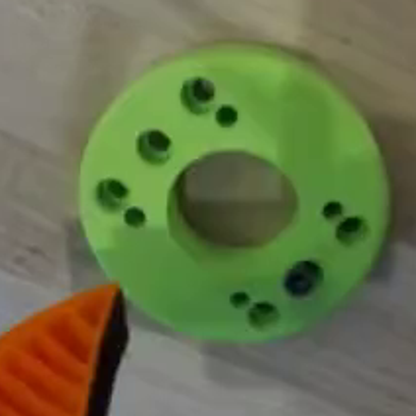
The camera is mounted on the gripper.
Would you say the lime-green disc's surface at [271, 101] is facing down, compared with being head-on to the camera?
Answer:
Yes.
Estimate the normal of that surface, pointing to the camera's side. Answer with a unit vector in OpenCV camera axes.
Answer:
[-0.11, 0.36, -0.93]
